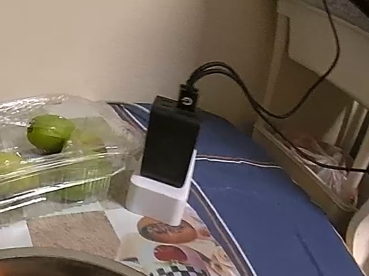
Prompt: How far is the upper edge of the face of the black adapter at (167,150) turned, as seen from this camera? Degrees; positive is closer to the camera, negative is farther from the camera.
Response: 25

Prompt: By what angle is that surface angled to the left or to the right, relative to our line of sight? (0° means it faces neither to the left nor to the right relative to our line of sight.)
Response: left by 7 degrees

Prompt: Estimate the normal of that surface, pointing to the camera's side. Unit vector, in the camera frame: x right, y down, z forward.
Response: (-0.06, 0.38, -0.92)

